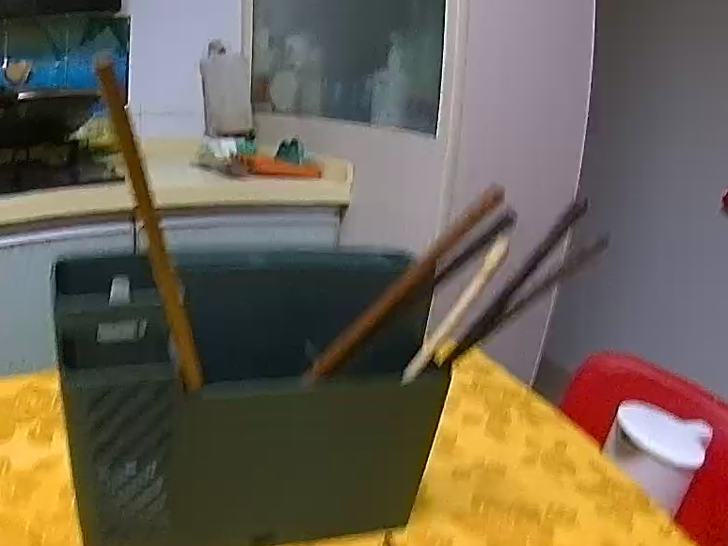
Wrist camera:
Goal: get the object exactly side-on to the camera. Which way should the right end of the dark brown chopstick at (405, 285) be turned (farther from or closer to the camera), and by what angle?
Turn it farther from the camera by 6°

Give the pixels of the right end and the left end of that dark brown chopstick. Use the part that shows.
(502, 188) and (307, 383)

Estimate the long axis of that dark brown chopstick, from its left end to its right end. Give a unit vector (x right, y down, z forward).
(0.68, -0.72, -0.13)

